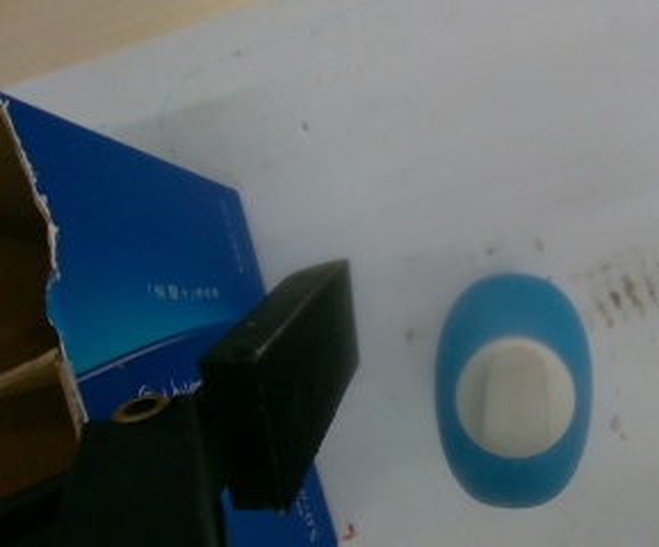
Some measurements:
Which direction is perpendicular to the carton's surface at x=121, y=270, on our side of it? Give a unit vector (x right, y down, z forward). [0.92, -0.28, -0.28]
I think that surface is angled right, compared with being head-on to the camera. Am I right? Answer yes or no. Yes.
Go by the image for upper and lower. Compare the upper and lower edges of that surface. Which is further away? Upper.
